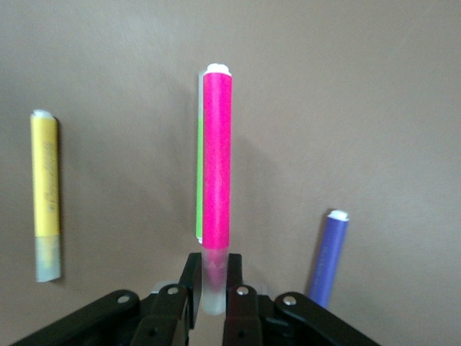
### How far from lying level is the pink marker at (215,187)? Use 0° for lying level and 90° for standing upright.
8°.

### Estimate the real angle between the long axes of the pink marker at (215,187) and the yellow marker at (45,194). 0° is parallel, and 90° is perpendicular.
7°.

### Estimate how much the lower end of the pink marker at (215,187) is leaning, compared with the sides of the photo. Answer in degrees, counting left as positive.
1

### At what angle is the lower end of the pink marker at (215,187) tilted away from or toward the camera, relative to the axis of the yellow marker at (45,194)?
7° away from the camera.

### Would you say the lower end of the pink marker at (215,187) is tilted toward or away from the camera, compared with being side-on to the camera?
Away from the camera.

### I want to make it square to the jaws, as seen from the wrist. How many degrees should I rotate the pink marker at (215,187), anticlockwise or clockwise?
Turn it 2° anticlockwise.

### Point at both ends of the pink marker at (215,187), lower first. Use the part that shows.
(214,314) and (217,63)

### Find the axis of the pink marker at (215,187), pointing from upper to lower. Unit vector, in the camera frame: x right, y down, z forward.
x=-0.02, y=0.99, z=0.12

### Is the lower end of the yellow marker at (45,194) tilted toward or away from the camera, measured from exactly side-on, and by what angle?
3° away from the camera.

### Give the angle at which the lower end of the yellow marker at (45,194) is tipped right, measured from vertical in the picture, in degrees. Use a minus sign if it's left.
2

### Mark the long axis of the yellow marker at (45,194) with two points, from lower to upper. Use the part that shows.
(48,281) and (42,110)

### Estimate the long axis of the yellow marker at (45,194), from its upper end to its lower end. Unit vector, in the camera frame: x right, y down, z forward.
x=0.03, y=1.00, z=0.00

